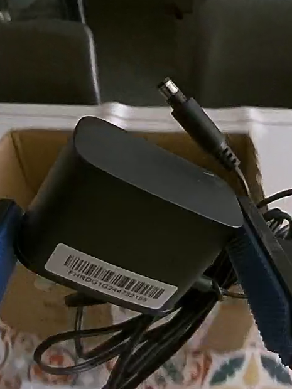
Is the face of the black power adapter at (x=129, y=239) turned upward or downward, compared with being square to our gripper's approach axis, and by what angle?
down by 2 degrees
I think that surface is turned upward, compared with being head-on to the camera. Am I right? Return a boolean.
false
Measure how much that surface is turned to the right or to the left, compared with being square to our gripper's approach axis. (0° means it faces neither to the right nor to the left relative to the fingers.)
left by 2 degrees
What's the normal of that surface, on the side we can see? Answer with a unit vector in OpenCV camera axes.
[0.03, 0.51, -0.86]
